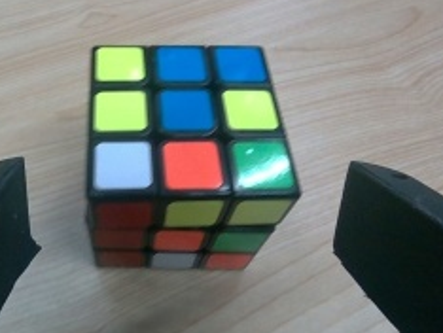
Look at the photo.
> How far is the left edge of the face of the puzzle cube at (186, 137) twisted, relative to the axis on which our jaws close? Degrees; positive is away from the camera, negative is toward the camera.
-2
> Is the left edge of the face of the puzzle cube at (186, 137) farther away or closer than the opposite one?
closer
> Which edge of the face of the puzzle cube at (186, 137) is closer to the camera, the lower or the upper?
lower
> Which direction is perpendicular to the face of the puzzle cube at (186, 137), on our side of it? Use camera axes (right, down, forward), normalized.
[0.19, -0.50, -0.84]
